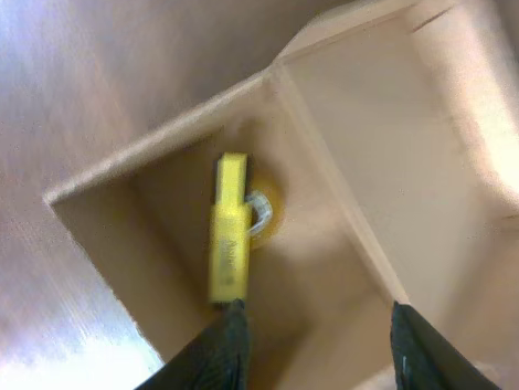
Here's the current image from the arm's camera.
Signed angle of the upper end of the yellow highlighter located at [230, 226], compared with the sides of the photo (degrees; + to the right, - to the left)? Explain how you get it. Ends: upper [232, 153]; lower [227, 303]
Result: 2
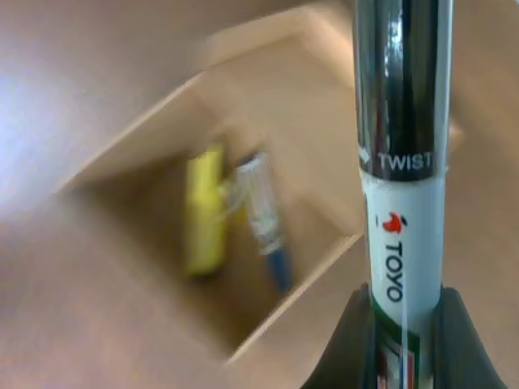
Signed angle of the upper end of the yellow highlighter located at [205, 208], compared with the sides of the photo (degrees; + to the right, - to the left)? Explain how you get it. Ends: upper [207, 144]; lower [205, 274]
Result: 1
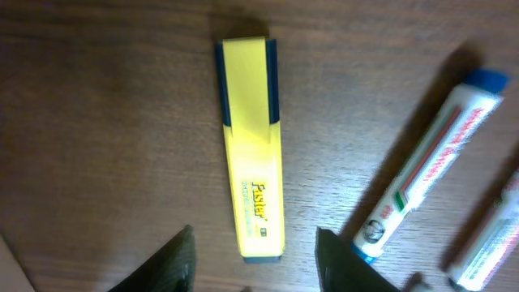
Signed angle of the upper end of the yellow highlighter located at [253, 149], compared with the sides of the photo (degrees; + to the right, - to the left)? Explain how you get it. Ends: upper [243, 38]; lower [262, 262]
Result: -5
